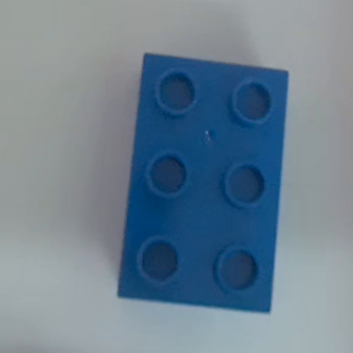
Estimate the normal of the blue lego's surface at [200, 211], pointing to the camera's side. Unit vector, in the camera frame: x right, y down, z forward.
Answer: (0.04, -0.02, -1.00)
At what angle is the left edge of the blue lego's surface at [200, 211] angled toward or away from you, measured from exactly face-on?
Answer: 4 degrees toward
